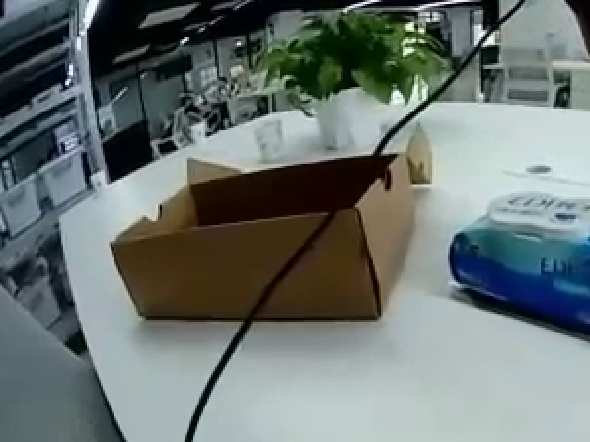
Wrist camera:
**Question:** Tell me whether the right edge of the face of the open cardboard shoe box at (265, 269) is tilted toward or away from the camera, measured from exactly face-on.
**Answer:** Toward

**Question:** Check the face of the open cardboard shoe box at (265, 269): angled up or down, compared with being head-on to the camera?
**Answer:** Down

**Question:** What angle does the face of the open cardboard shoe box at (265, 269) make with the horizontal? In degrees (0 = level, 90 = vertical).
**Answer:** 90°

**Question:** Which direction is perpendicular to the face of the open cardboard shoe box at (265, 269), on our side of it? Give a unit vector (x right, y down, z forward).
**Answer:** [-0.40, 0.41, -0.82]

